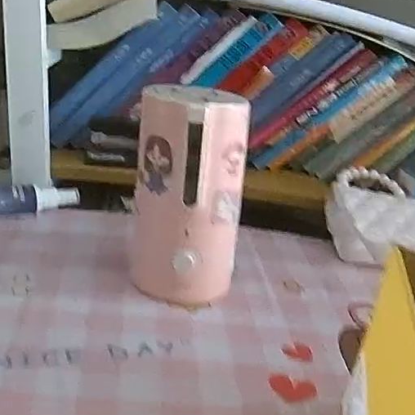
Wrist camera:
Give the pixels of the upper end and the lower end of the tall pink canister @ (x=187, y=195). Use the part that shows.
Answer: (x=195, y=87) and (x=176, y=304)
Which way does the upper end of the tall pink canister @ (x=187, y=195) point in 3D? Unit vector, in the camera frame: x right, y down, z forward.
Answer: x=0.12, y=-0.94, z=-0.33
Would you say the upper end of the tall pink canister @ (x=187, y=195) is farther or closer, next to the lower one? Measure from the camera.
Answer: closer
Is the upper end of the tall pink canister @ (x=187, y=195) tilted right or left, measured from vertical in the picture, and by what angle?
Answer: 5° right
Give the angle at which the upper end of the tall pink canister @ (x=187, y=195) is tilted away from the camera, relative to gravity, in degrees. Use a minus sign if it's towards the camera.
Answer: 0
